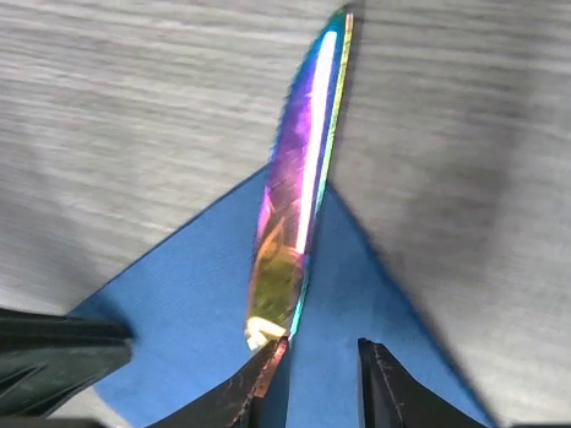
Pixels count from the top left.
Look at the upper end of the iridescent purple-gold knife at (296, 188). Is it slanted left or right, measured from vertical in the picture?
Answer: Right.
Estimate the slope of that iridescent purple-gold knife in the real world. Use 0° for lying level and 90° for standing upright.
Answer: 0 degrees.
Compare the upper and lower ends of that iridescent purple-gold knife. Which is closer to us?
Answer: Upper.
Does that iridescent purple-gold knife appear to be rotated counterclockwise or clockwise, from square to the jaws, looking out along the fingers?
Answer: Clockwise.
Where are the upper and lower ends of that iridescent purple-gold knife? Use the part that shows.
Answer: (335, 2) and (261, 351)
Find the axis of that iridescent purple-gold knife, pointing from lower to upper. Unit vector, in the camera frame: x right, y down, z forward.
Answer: (0.17, -0.81, -0.55)
